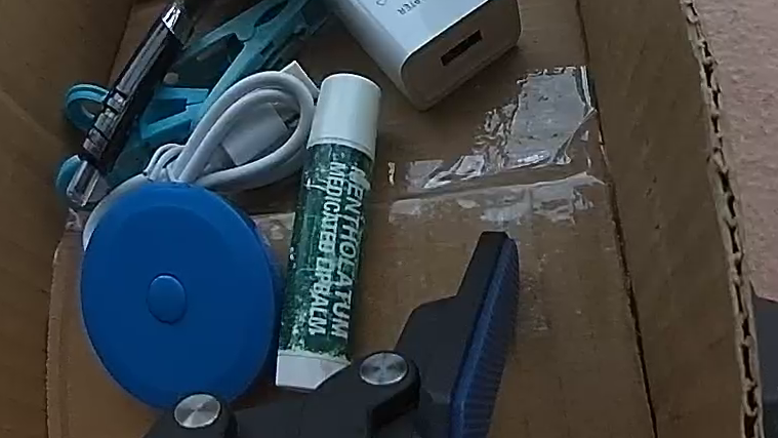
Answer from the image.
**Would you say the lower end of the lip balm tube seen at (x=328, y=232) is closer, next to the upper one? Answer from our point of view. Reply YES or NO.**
YES

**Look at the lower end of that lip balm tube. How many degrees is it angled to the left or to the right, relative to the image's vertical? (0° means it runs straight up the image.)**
8° to the left

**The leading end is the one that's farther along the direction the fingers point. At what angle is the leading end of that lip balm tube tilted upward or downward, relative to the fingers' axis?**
42° upward

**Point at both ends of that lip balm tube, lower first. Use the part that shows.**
(x=311, y=390) and (x=356, y=75)

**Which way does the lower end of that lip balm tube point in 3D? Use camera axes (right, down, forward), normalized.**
(-0.12, 0.93, -0.35)

